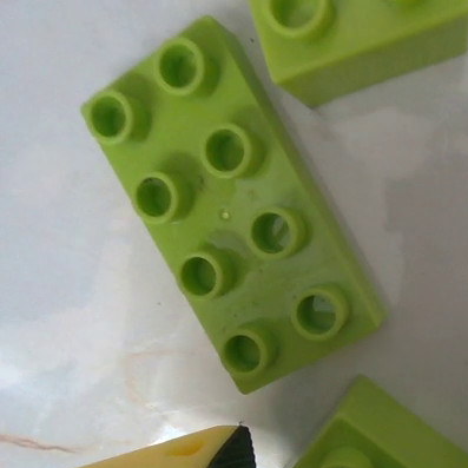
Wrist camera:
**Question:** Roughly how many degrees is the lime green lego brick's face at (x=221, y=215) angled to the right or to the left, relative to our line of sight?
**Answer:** Left by 27 degrees

